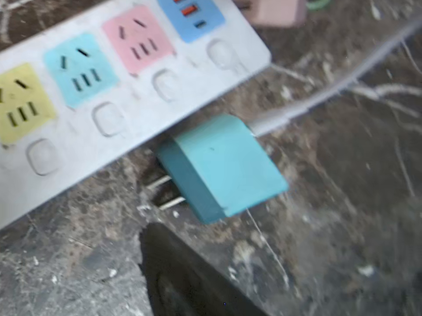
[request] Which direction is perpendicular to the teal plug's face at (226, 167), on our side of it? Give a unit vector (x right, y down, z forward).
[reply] x=0.57, y=-0.07, z=-0.82
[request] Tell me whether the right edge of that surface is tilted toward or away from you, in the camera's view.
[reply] Away from me.
